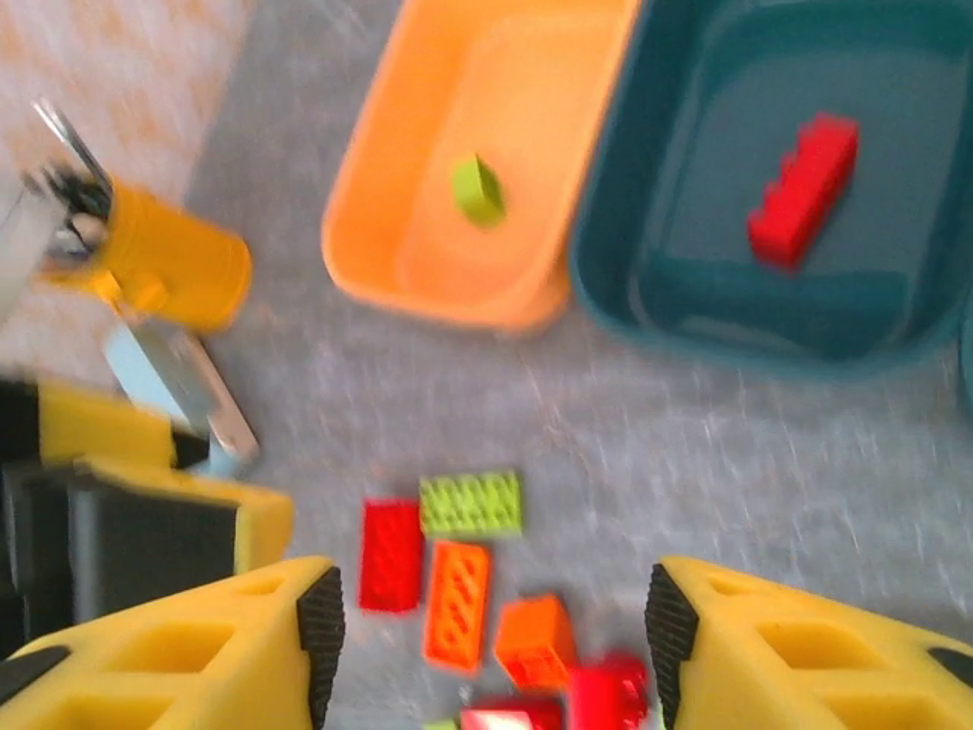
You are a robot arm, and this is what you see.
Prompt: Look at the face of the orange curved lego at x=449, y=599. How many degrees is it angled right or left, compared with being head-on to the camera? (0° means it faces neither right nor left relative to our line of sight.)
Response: 25 deg left

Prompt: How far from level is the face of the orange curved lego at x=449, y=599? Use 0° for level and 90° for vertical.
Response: 7 deg

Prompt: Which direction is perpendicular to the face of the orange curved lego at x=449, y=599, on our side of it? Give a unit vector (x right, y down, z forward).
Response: [-0.37, -0.27, -0.89]

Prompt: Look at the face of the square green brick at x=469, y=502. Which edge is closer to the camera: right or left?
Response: Right

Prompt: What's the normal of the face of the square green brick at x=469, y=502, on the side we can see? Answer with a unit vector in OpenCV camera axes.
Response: [-0.46, -0.29, -0.84]

